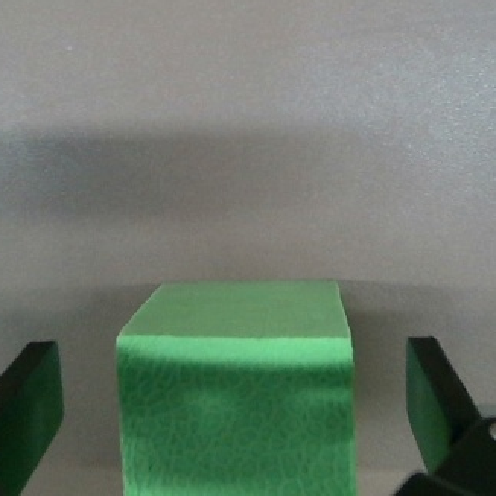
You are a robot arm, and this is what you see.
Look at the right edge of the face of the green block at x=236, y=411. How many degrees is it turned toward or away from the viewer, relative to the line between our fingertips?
Toward by 4 deg
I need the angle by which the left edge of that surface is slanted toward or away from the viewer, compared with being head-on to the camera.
Away by 8 deg
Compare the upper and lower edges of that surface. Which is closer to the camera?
Upper
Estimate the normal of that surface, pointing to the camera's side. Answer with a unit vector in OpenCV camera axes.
(-0.11, 0.18, -0.98)
